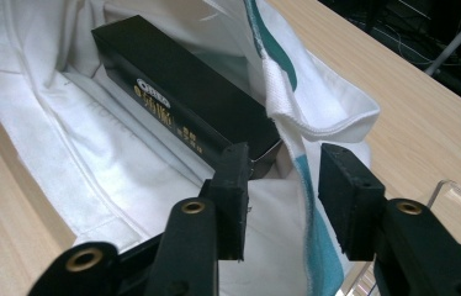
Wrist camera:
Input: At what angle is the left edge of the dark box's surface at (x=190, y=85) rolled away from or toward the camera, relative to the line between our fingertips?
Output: 10° toward.
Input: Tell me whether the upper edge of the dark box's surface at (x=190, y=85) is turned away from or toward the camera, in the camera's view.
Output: Away.
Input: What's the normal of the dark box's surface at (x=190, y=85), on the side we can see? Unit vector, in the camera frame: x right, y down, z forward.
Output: [0.09, -0.55, -0.83]
